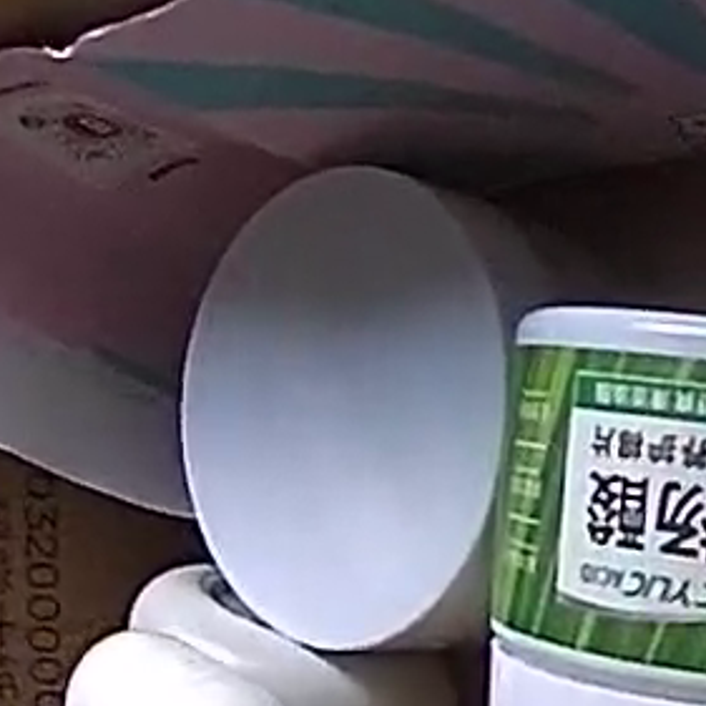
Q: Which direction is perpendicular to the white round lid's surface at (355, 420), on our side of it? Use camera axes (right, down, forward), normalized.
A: (-0.68, -0.11, -0.72)
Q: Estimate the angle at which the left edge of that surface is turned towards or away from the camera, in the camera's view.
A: 43° away
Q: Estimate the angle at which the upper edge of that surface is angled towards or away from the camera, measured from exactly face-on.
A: 6° away
